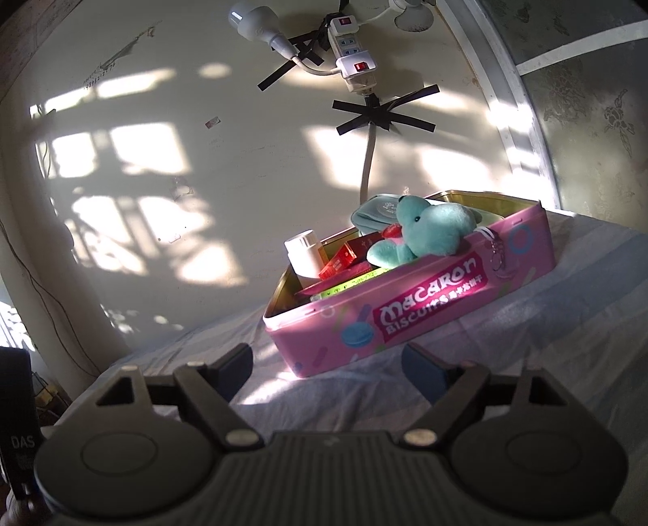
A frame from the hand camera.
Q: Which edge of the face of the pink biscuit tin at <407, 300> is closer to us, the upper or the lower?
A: the upper edge
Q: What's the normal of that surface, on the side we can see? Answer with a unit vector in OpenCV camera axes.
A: (-0.03, 0.26, -0.96)
